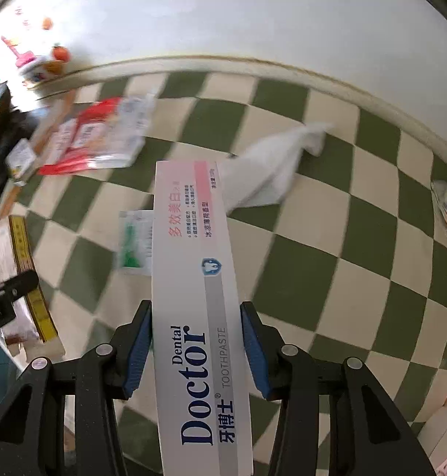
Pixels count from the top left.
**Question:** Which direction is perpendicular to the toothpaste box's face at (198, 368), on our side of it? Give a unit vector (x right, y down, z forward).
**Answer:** (0.12, -0.62, -0.77)

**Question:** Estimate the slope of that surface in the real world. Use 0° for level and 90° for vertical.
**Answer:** 26°

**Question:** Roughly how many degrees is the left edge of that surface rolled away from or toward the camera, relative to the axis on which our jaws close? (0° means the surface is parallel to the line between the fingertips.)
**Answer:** Toward the camera by 1°

